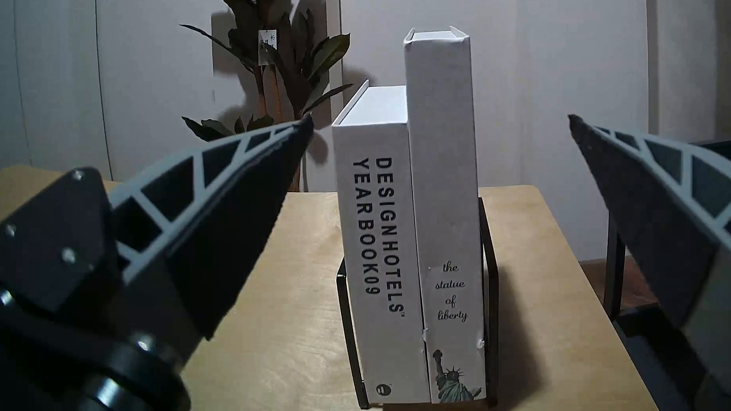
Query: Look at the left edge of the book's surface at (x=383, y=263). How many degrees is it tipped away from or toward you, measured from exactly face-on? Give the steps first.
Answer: Normal (right, down, forward): x=-0.14, y=0.46, z=-0.88
Result: away from me by 6 deg
